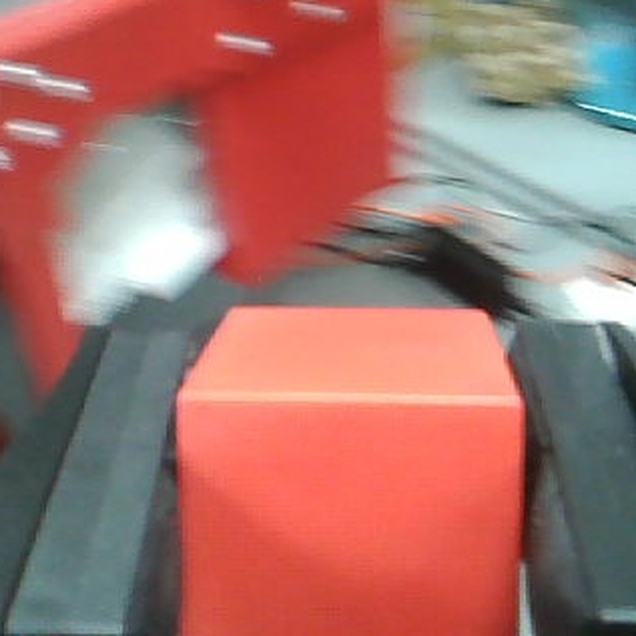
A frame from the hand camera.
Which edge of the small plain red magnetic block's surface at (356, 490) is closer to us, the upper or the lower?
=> upper
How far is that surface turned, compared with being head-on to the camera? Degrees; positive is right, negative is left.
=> -1
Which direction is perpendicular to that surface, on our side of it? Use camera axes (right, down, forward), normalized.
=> [-0.05, 0.35, -0.93]
